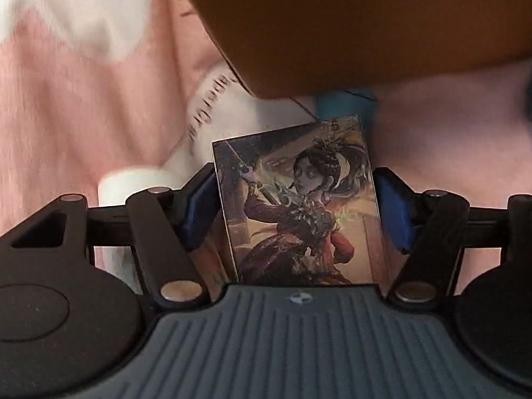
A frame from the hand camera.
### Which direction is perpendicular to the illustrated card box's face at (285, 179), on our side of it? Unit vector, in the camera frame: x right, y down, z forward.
[-0.15, -0.01, -0.99]

